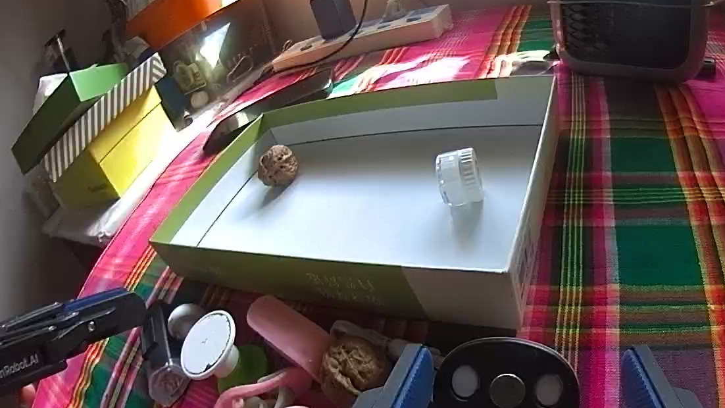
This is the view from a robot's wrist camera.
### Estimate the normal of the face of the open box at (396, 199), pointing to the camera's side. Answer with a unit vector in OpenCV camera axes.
(-0.39, -0.72, -0.57)

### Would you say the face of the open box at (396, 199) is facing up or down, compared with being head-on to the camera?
up

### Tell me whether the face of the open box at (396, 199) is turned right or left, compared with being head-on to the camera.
left

